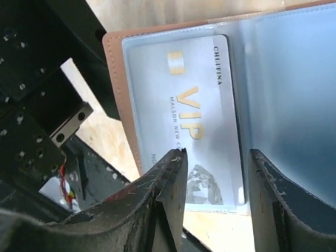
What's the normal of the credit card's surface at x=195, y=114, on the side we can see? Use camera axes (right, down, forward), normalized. (-0.54, 0.27, -0.80)
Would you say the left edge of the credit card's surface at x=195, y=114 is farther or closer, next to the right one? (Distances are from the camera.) farther
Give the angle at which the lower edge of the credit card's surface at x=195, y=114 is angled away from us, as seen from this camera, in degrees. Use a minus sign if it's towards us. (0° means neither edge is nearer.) 16
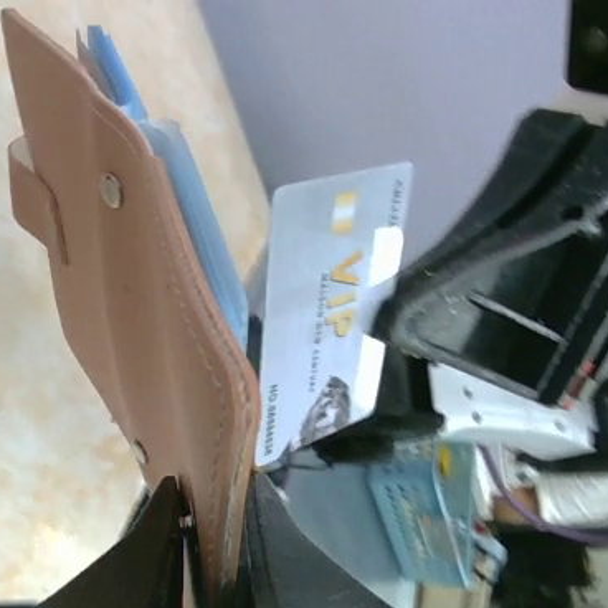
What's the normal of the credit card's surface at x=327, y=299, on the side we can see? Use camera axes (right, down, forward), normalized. (0.64, 0.35, -0.69)
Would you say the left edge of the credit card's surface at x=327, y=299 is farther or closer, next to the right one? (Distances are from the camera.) closer
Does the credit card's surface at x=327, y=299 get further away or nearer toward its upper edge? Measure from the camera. nearer
